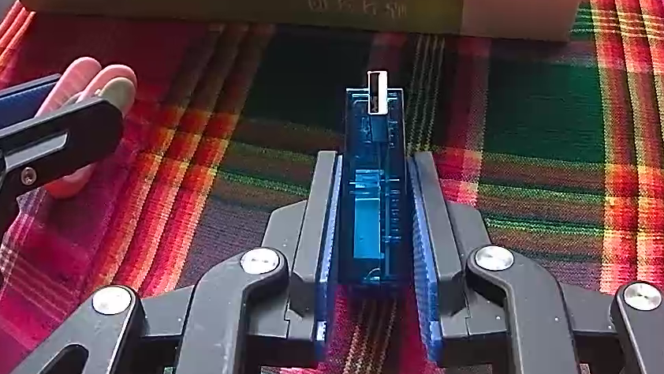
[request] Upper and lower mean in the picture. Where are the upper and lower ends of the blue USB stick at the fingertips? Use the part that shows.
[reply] 372,71 and 375,289
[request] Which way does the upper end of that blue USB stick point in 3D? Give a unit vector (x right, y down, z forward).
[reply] [0.02, -0.98, 0.21]
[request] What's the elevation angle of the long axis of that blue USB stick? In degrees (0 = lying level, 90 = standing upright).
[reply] 11 degrees
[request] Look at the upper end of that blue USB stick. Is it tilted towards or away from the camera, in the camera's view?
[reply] Away
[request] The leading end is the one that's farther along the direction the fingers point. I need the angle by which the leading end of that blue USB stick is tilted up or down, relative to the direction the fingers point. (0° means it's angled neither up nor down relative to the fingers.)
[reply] Up by 46 degrees
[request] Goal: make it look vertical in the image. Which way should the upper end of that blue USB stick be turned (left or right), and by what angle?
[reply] Turn it right by 1 degree
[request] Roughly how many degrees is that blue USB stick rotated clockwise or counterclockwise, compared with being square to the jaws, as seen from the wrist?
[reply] Counterclockwise by 1 degree
